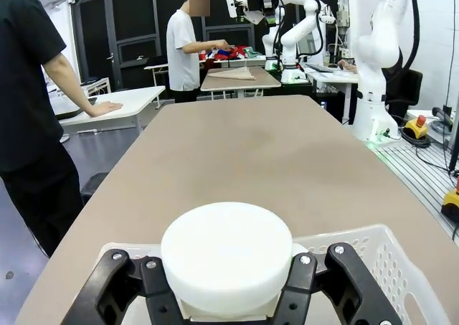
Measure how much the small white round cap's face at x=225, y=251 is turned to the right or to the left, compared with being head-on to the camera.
Left by 6°

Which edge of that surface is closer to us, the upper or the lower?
Lower

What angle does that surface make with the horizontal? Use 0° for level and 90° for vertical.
1°

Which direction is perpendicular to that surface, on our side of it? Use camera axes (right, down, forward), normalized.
[-0.06, -0.89, -0.44]

